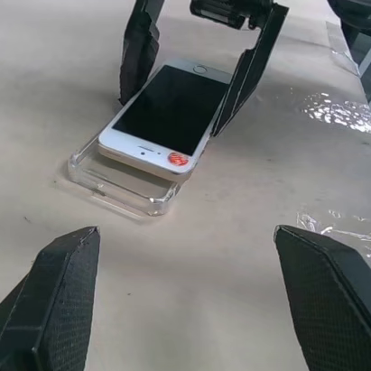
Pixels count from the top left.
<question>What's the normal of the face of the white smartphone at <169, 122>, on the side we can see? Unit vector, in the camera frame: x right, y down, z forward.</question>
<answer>(0.18, -0.70, -0.69)</answer>
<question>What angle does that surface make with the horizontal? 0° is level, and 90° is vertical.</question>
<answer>2°.</answer>
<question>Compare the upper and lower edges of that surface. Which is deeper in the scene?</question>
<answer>Upper.</answer>
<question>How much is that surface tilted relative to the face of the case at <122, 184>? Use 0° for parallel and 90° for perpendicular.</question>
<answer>2°.</answer>
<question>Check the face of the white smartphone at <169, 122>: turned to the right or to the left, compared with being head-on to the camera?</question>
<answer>Right.</answer>
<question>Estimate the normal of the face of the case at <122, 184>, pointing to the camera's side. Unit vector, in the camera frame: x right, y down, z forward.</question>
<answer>(0.20, -0.71, -0.67)</answer>
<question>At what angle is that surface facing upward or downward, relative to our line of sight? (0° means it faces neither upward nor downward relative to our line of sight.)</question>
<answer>46° up.</answer>
